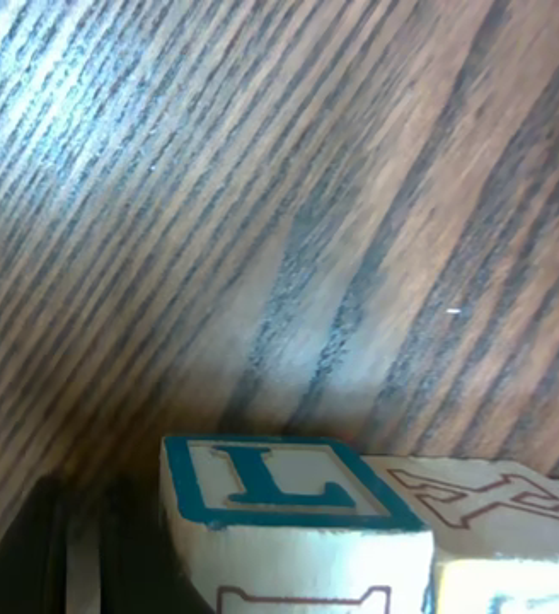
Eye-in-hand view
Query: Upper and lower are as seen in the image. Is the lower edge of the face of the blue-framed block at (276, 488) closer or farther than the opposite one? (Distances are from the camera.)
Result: closer
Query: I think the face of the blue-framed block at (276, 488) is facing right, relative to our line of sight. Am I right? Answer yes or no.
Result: yes
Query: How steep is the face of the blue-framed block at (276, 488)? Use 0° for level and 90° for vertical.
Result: 85 deg
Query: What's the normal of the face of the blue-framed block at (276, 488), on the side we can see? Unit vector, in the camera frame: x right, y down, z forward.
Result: [0.09, -0.97, -0.21]
